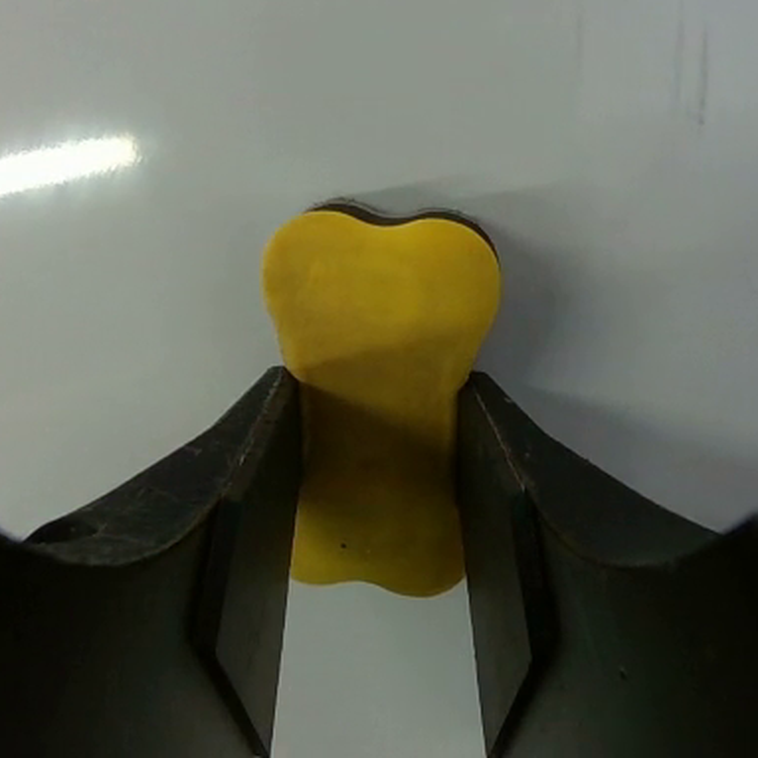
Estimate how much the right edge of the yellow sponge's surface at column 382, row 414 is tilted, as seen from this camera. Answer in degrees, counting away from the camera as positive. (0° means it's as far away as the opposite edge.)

-6

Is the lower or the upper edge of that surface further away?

The lower edge.

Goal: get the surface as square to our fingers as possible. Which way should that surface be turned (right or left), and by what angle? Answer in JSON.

{"turn": "right", "degrees": 7}

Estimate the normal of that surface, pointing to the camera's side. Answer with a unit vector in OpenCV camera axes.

x=-0.10, y=0.41, z=-0.91

